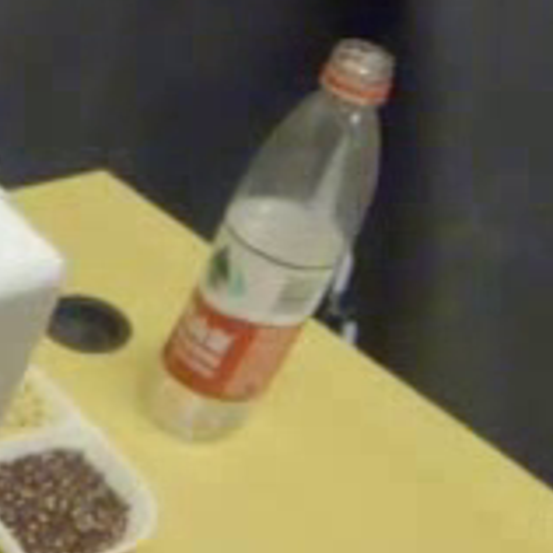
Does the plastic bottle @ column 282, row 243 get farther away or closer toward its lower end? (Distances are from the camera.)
farther away

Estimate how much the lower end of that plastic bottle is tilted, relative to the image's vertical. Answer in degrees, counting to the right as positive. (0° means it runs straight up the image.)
-27

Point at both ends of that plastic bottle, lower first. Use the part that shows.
column 172, row 435 and column 368, row 43

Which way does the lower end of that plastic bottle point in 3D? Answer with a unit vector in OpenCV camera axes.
x=-0.39, y=0.85, z=0.36

